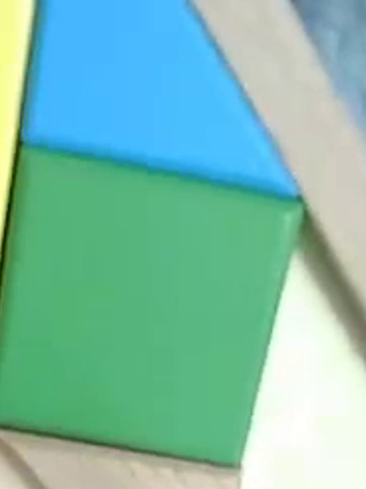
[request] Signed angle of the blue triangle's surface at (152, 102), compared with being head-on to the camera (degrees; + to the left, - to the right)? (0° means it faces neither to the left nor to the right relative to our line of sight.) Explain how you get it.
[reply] Normal (right, down, forward): x=0.08, y=0.10, z=-0.99
Result: -3
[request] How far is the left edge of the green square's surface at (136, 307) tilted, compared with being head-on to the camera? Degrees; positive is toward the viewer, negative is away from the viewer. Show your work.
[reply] Normal (right, down, forward): x=0.06, y=0.10, z=-0.99
Result: 0
